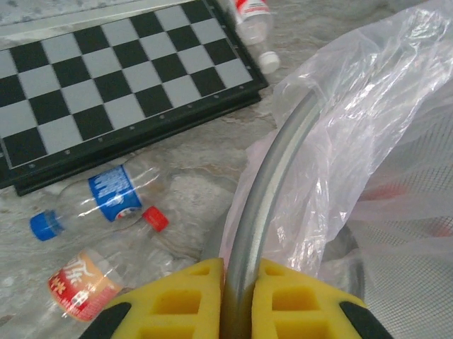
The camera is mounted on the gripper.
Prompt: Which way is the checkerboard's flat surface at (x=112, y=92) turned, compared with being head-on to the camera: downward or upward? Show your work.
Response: Normal (right, down, forward): [0.14, -0.30, -0.94]
Result: up

